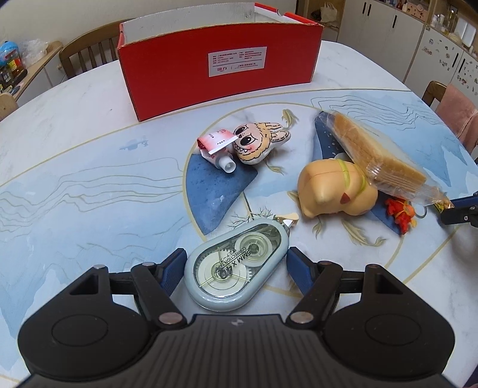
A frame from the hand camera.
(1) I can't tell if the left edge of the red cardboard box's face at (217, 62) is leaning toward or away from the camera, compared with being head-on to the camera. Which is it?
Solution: toward the camera
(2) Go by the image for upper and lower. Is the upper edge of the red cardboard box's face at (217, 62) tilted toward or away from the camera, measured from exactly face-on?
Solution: toward the camera
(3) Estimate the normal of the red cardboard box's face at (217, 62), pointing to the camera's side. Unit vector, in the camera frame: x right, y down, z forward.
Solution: [0.42, 0.79, -0.44]
